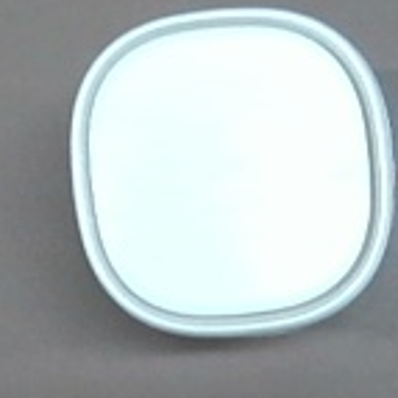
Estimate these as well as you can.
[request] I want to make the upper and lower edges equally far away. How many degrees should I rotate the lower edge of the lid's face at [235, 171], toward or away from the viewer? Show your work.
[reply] Normal (right, down, forward): x=-0.09, y=-0.06, z=-0.99
Result: Turn it away from the viewer by 5°.
